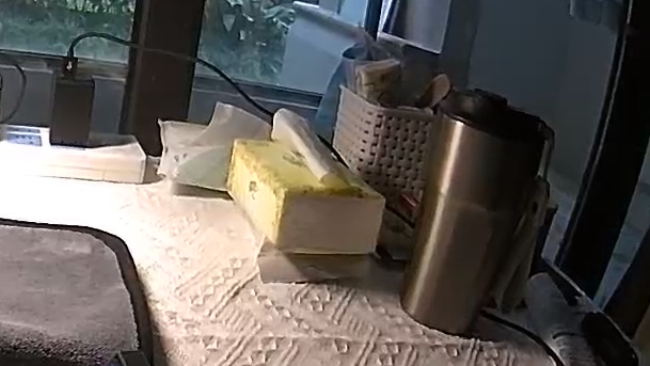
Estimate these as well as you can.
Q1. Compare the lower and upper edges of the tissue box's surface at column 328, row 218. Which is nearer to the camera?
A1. Upper.

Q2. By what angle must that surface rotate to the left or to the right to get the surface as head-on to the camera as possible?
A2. Turn it 28 degrees left.

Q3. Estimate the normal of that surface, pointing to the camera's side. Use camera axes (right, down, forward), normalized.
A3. [0.43, 0.32, -0.84]

